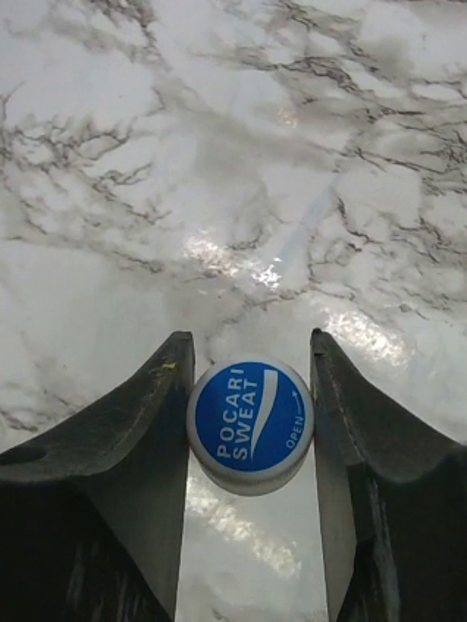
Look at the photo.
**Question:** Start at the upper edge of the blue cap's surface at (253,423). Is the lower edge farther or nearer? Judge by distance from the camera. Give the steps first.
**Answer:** Normal (right, down, forward): x=0.00, y=-0.40, z=-0.92
Result: Nearer.

